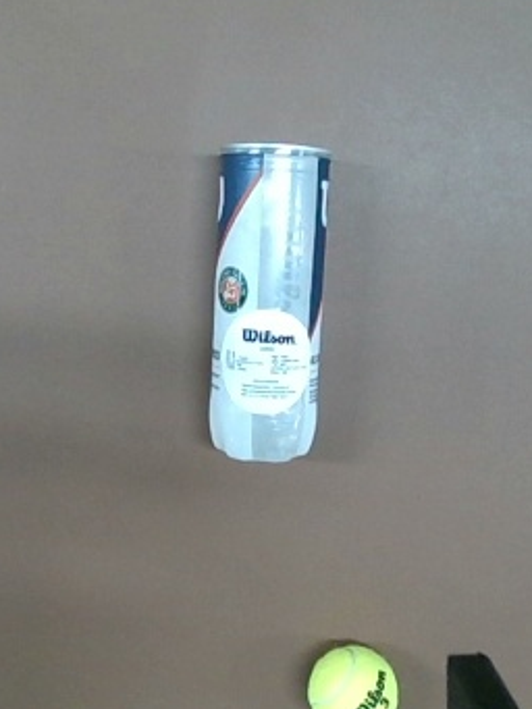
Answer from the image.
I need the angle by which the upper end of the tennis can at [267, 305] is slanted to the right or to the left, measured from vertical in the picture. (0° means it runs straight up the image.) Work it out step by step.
Ends: upper [274, 143]; lower [261, 461]
Result: Right by 2 deg
